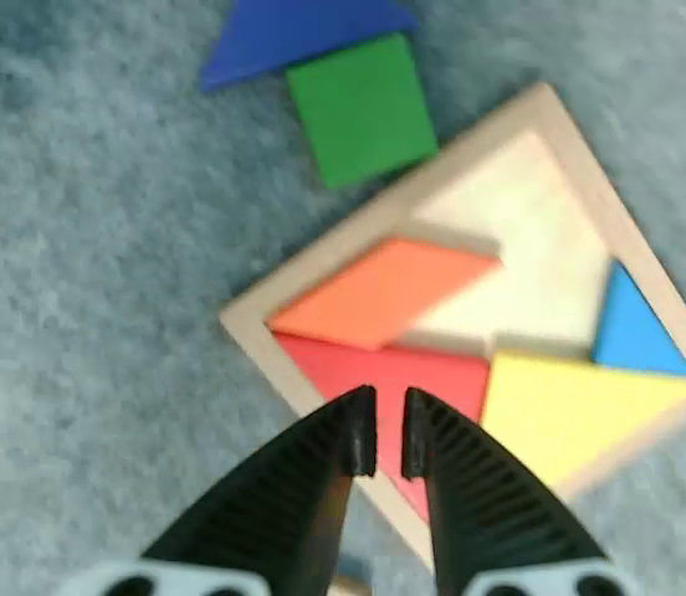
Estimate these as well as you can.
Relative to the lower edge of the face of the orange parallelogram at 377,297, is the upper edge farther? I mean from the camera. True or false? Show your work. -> Normal (right, down, forward): [-0.04, 0.20, -0.98]
Result: False
